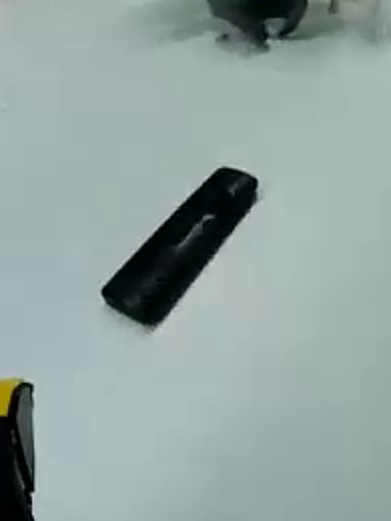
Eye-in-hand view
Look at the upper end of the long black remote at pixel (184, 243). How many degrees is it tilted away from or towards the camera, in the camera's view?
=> Away from the camera by 35 degrees
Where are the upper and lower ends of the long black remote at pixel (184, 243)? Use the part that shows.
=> (246, 171) and (122, 316)
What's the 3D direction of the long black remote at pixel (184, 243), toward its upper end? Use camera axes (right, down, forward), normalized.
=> [0.53, -0.66, 0.53]
